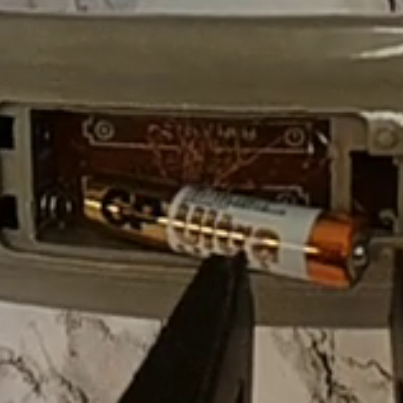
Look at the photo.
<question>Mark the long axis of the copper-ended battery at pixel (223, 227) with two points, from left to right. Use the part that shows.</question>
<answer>(79, 194) and (368, 253)</answer>
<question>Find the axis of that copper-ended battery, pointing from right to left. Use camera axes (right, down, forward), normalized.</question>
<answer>x=-0.91, y=-0.18, z=0.38</answer>
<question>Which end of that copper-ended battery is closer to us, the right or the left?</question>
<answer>the right end</answer>
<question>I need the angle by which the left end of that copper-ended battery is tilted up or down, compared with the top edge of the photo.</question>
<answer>12° up</answer>
